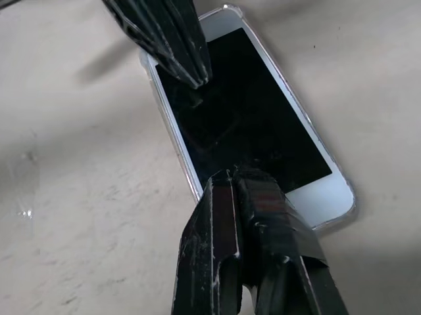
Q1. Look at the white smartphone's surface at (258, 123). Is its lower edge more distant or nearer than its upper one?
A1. Nearer.

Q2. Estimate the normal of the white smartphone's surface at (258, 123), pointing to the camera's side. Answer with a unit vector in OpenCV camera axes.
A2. x=-0.18, y=-0.30, z=-0.94

